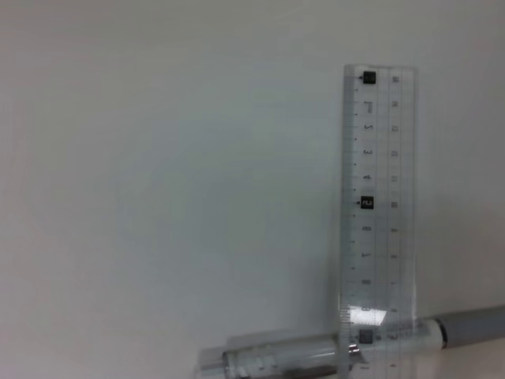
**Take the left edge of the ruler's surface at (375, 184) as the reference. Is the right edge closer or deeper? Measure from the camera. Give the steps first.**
Normal (right, down, forward): x=0.09, y=-0.04, z=-1.00
Result: Deeper.

